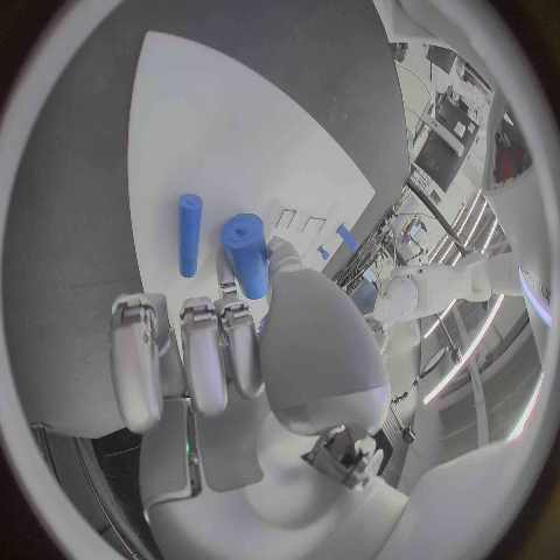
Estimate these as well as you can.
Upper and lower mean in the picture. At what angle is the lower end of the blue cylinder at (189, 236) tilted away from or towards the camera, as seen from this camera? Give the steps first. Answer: Ends: lower (188, 277); upper (192, 195)
Axis, upper to lower (right, down, forward): x=-0.41, y=0.65, z=0.64
Result: 39° away from the camera
